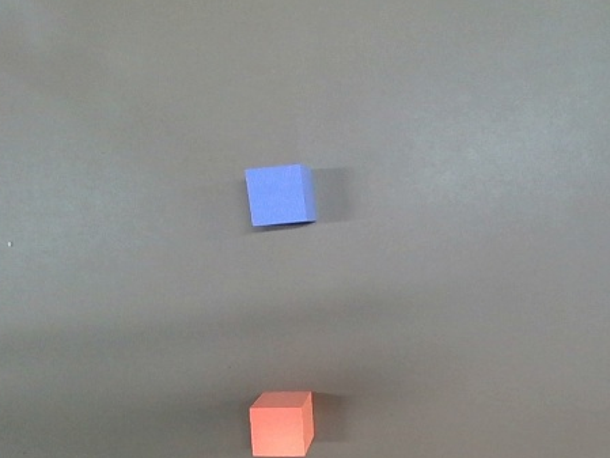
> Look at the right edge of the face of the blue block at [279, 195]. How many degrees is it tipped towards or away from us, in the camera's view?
towards by 17°
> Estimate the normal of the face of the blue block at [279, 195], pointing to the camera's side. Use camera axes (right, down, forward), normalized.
(-0.25, 0.12, -0.96)
